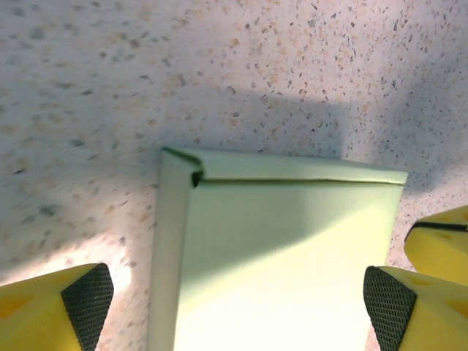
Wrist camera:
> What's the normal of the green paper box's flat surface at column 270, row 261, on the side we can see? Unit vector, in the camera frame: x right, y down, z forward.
(0.45, 0.26, -0.86)
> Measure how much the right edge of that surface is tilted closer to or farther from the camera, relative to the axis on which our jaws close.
28° farther
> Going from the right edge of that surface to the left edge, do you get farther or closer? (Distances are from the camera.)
Closer
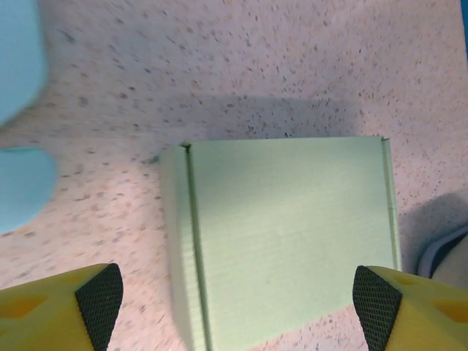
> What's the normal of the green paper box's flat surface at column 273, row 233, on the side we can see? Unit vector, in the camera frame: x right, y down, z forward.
(0.47, -0.06, -0.88)
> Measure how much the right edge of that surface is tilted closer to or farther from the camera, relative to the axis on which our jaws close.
29° farther
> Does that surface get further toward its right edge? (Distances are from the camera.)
Yes
